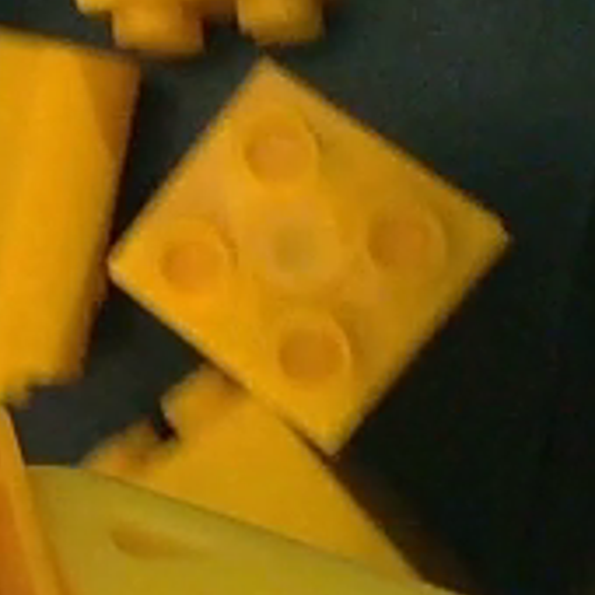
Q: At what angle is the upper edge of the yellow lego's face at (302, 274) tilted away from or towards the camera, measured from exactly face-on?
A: Towards the camera by 7 deg.
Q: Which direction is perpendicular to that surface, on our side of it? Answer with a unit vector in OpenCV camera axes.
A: (-0.09, 0.13, -0.99)
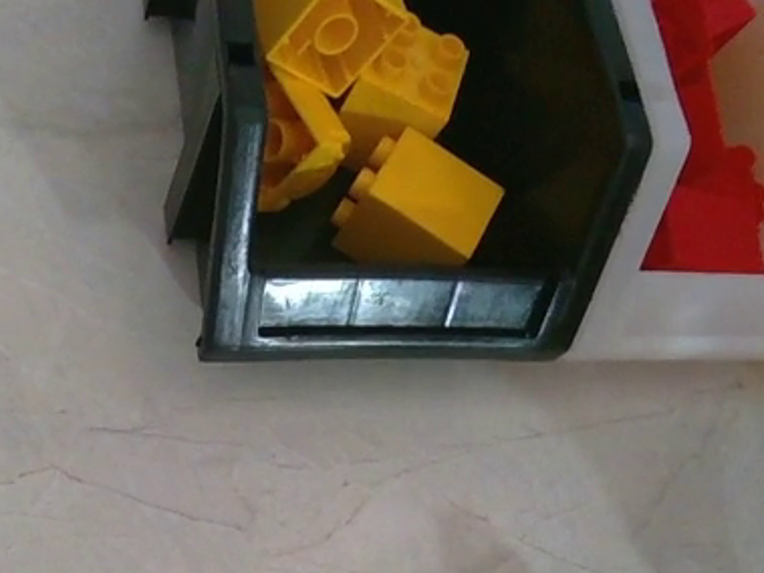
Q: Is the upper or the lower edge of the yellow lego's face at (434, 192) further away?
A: The upper edge.
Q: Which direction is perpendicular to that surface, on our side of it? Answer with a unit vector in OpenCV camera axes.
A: (0.40, -0.44, -0.80)
